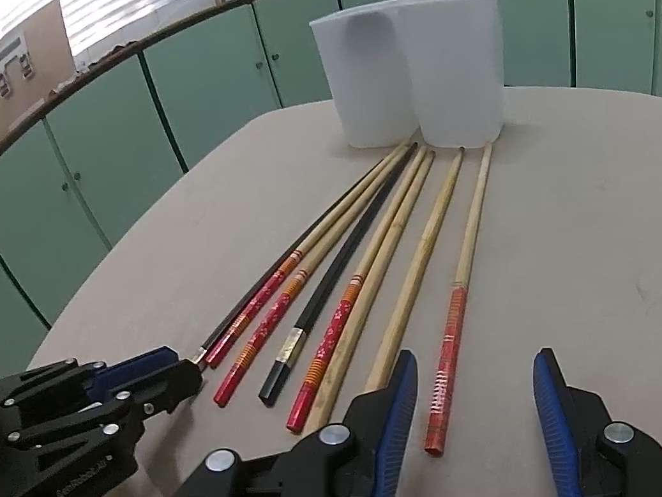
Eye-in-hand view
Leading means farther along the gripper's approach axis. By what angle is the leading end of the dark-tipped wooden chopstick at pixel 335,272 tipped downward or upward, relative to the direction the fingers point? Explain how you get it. Ends: upper 416,144; lower 264,404
Axis, lower to upper (right, down, forward): x=0.42, y=-0.64, z=0.65
Fingers: x=0.35, y=-0.23, z=0.91
Result: 27° upward
